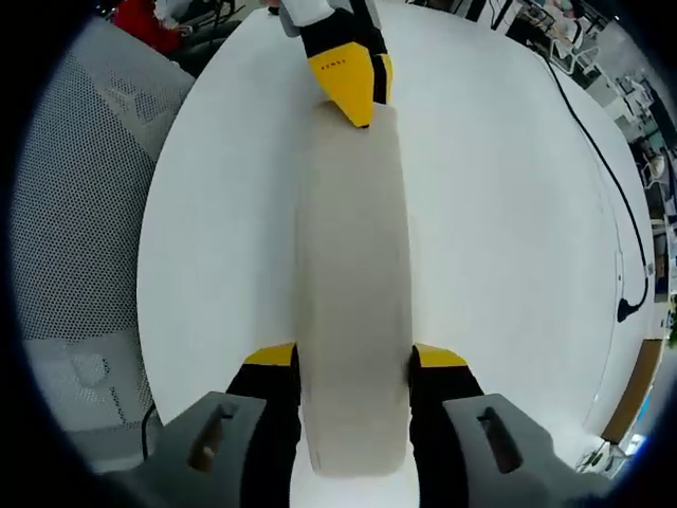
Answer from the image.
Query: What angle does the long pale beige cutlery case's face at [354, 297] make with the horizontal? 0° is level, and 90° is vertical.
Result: 3°
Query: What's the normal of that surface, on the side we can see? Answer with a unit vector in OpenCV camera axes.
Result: (0.01, -0.16, -0.99)
